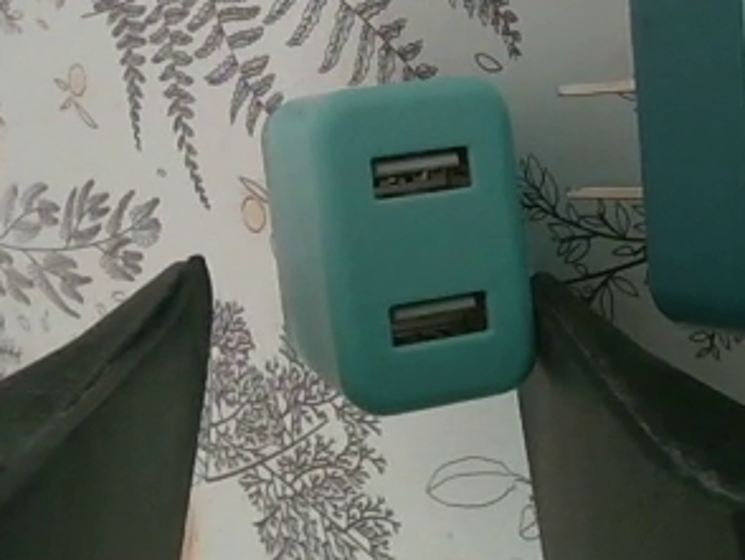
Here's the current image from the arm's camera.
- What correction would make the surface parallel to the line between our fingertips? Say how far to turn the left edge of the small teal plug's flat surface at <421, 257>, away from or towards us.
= Turn it away from us by 9°.
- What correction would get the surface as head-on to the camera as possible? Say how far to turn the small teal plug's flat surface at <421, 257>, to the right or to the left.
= Turn it left by 12°.
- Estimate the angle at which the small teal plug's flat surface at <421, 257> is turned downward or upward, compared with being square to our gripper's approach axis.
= Up by 44°.
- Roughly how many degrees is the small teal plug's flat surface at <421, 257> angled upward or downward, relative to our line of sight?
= Down by 11°.
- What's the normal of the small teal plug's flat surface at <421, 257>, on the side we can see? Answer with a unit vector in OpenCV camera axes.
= [0.16, 0.21, -0.97]
